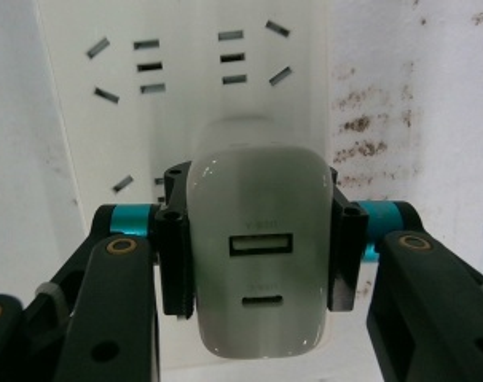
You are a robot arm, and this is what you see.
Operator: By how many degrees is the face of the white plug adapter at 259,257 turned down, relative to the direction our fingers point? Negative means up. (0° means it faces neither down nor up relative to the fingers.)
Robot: -5
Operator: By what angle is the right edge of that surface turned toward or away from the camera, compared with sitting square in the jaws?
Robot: 1 degree away
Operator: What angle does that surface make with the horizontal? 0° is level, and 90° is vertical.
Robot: 3 degrees
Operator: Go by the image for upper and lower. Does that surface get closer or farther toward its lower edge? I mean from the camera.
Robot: farther
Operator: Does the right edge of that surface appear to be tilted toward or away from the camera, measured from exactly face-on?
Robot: away
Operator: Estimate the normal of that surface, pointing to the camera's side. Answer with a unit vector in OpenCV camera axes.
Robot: x=0.11, y=0.22, z=-0.97
